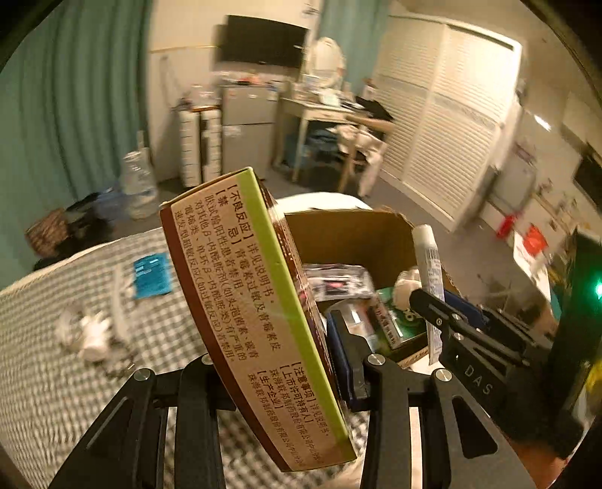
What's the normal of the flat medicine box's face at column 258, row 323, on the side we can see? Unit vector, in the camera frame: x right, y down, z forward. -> [0.02, -0.02, -1.00]
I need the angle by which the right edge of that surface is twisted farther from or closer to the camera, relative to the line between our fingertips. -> closer by 2°
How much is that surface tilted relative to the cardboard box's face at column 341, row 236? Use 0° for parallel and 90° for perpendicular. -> 46°
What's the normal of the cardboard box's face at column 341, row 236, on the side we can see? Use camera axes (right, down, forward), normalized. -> [0.33, 0.63, -0.70]
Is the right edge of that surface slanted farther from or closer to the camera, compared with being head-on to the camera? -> farther
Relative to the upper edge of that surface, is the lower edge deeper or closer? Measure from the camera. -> deeper
